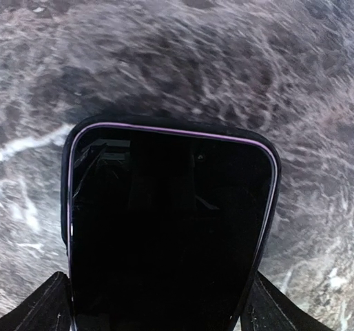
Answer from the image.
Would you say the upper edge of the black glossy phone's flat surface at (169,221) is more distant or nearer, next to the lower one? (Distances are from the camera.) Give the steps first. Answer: Normal (right, down, forward): (0.06, 0.07, -1.00)
Result: nearer
